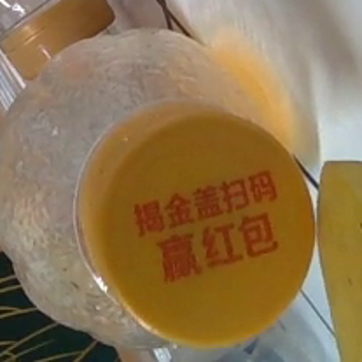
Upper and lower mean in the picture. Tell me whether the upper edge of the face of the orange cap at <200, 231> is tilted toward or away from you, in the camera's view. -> toward
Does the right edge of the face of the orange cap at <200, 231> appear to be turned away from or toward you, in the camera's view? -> away
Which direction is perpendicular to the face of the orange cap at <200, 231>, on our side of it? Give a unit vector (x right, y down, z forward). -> [0.15, 0.22, -0.96]
